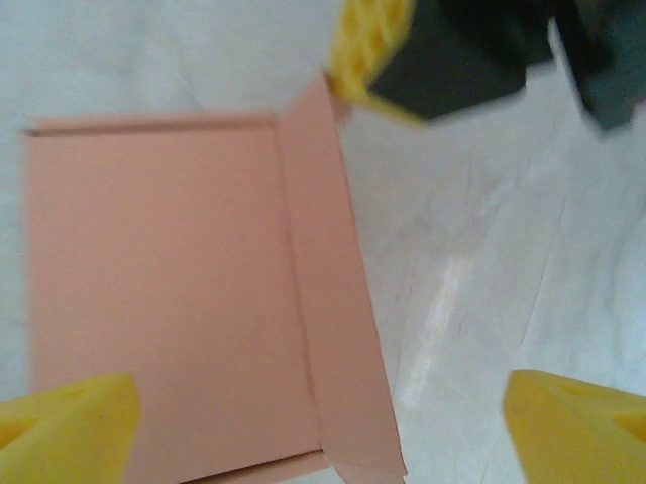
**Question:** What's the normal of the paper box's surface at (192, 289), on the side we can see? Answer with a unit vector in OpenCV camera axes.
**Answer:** (0.24, -0.19, -0.95)

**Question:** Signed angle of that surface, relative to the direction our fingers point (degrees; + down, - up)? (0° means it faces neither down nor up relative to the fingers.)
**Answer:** -37

